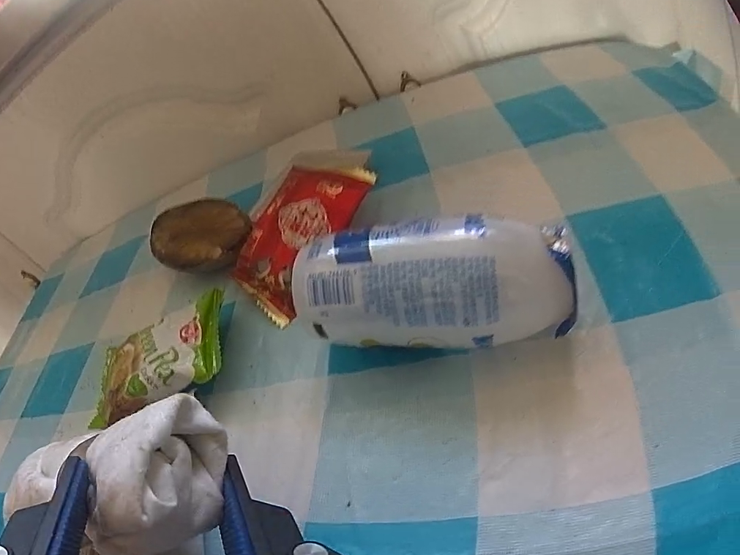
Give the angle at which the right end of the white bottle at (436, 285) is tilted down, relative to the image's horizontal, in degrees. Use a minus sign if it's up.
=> -4
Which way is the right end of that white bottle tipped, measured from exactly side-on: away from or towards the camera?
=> towards the camera
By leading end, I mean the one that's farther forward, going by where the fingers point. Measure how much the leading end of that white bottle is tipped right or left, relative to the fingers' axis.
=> 44 deg left
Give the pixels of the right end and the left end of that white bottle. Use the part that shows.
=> (575, 276) and (293, 298)
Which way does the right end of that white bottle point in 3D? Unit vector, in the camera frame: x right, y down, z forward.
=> (0.94, -0.11, -0.33)
